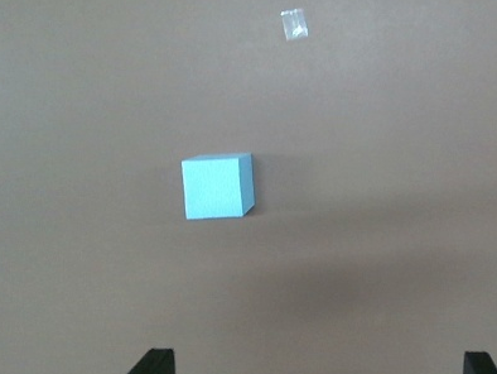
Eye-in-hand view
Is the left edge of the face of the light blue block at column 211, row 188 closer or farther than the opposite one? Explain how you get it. Normal (right, down, forward): [-0.17, 0.13, -0.98]
Result: Farther.
